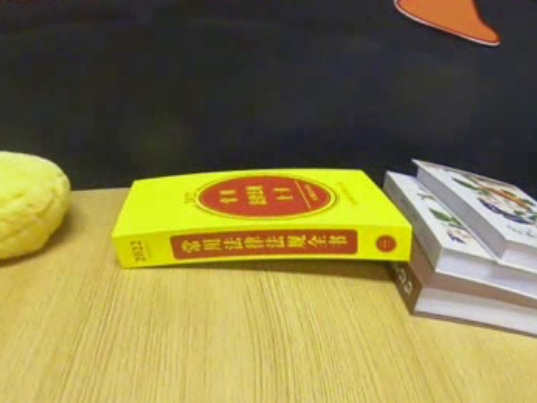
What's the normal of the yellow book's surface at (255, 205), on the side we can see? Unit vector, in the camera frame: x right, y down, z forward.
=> (-0.07, -0.91, -0.41)
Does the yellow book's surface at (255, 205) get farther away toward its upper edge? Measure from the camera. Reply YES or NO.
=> YES
